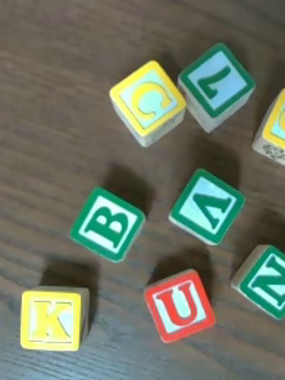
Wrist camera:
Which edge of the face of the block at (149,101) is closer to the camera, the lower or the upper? Lower.
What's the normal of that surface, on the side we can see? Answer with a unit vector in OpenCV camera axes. (-0.04, -0.11, -0.99)
